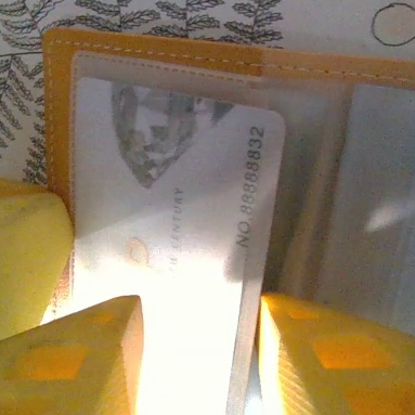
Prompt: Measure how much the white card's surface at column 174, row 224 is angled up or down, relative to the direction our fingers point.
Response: 15 degrees up

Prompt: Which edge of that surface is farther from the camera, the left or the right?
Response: left

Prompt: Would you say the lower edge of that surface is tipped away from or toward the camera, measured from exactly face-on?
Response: away

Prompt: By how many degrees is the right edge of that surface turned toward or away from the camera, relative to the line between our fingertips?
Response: 27 degrees toward

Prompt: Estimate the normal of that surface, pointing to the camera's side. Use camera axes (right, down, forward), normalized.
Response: [-0.42, 0.27, -0.87]

